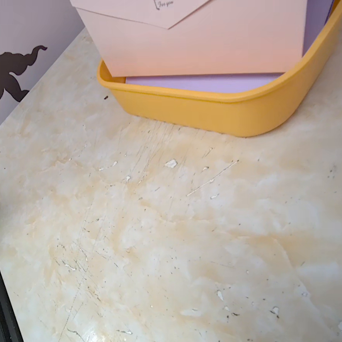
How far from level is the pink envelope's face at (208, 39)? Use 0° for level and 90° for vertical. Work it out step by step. Normal (right, down, forward): [-0.41, 0.78, -0.47]
Up: [-0.31, -0.57, -0.76]
Result: 88 deg
